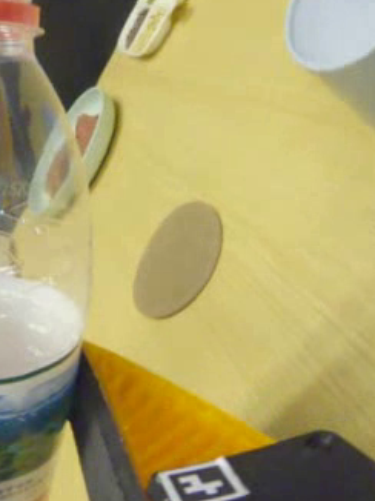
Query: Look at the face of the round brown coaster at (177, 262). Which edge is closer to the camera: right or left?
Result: the right edge
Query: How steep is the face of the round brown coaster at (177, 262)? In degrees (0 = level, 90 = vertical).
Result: 1 degree
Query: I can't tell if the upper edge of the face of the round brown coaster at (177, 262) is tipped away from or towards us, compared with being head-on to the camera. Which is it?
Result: away from us
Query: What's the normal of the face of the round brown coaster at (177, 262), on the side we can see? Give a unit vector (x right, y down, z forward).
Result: [-0.71, -0.37, -0.59]
